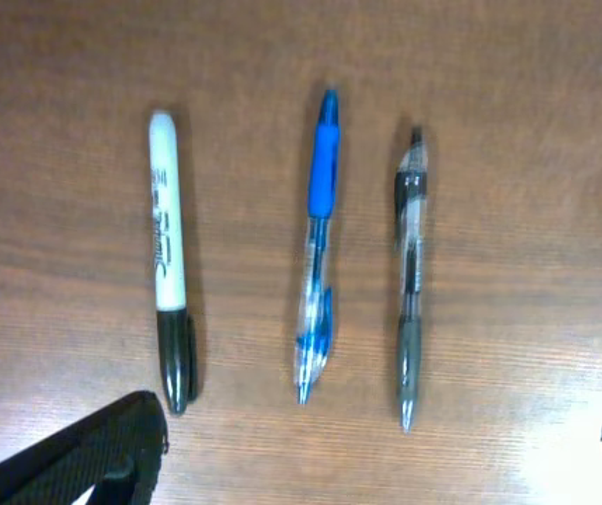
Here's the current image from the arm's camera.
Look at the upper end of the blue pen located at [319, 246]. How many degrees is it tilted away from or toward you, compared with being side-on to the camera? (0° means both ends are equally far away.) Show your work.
Ends: upper [329, 89]; lower [309, 403]
Axis, lower to upper (right, down, forward): (0.05, -0.98, -0.19)
Result: Toward by 11 degrees
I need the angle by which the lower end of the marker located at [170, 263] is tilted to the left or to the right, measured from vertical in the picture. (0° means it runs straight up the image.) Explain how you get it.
Ends: lower [181, 413]; upper [160, 111]
Result: Right by 4 degrees
